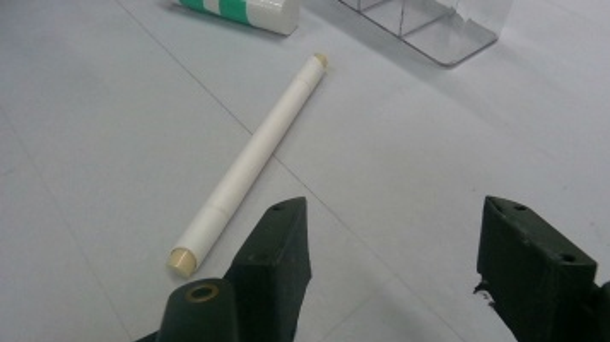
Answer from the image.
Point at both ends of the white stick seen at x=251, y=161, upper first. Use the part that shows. x=323, y=55 and x=176, y=272
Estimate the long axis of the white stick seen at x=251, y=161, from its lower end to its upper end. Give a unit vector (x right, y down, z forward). [0.40, -0.72, 0.56]
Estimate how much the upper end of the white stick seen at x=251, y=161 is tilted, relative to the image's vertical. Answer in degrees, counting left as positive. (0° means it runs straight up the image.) -34
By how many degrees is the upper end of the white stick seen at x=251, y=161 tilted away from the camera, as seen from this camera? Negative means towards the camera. 35
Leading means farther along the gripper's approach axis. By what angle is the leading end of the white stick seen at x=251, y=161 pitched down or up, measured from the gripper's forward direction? Up by 37°.
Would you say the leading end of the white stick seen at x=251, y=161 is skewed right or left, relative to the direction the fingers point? Right.
